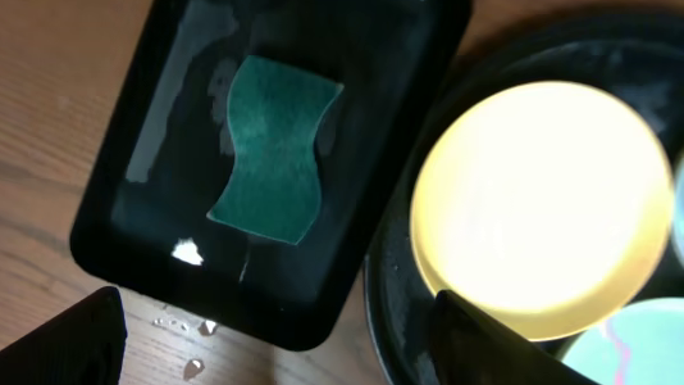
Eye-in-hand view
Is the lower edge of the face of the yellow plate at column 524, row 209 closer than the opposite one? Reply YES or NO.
NO
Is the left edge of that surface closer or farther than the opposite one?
Closer
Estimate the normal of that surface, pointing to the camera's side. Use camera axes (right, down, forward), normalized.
(0.15, 0.18, -0.97)
